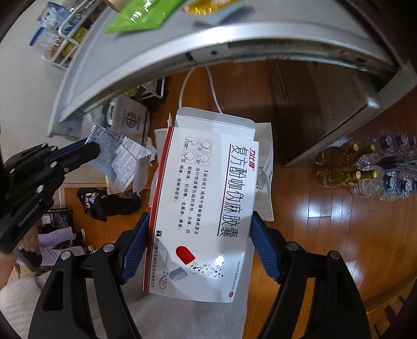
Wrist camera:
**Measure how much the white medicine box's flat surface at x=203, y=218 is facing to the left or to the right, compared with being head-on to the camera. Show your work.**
Normal (right, down, forward): x=0.09, y=-0.18, z=-0.98
Result: 4 degrees to the right

